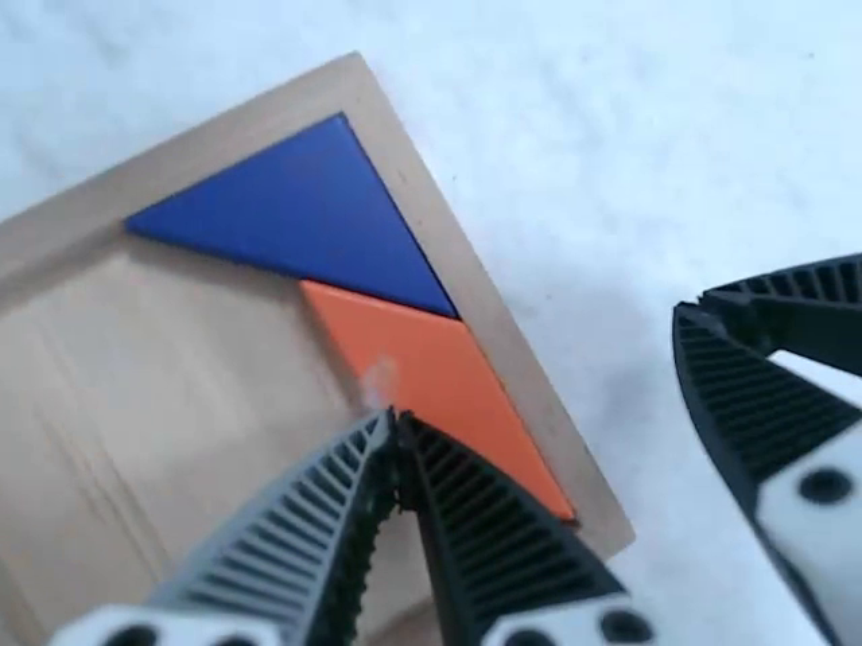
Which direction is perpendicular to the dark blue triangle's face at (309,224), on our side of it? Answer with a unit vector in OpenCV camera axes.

x=0.11, y=-0.04, z=-0.99

